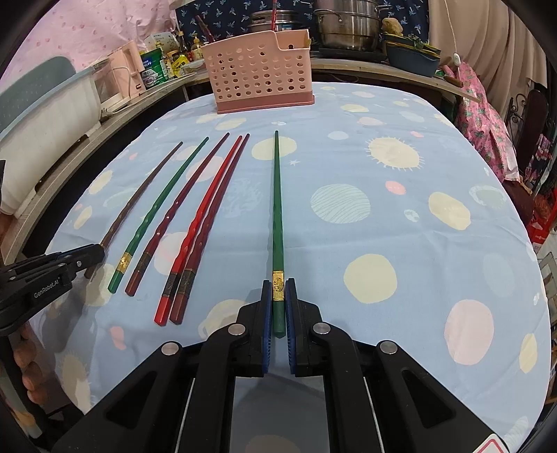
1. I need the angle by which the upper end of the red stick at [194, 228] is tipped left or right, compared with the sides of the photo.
right by 24°
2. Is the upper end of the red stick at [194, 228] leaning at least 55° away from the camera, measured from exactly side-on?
no
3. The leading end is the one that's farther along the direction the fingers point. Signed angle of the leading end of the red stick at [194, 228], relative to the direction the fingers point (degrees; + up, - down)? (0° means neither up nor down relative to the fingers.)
38
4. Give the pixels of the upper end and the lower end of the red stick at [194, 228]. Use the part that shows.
[241, 135] and [158, 324]
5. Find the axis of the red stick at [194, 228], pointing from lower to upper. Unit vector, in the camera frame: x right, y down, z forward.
(0.13, -0.77, 0.62)
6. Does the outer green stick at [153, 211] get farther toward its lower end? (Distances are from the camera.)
no
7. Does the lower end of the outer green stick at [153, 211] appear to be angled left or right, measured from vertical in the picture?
left
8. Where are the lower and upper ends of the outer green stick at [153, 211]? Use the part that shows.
[110, 292] and [208, 137]
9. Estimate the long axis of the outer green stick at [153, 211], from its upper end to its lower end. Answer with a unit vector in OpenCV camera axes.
(-0.17, 0.77, -0.62)
